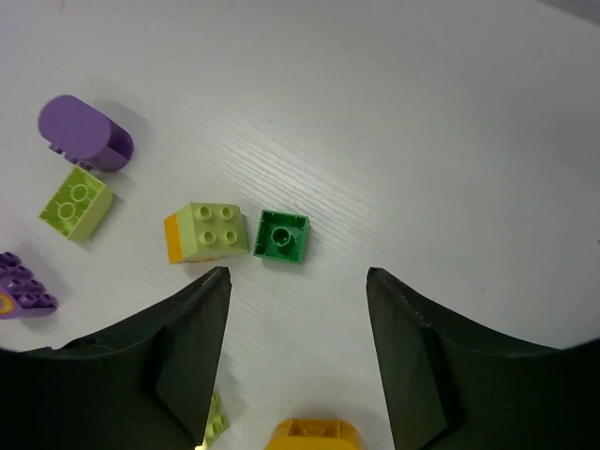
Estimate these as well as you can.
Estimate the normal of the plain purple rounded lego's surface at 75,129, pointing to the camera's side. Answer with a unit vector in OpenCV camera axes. x=-0.11, y=-0.17, z=-0.98
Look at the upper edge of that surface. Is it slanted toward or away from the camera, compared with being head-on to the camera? away
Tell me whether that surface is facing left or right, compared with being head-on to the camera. left
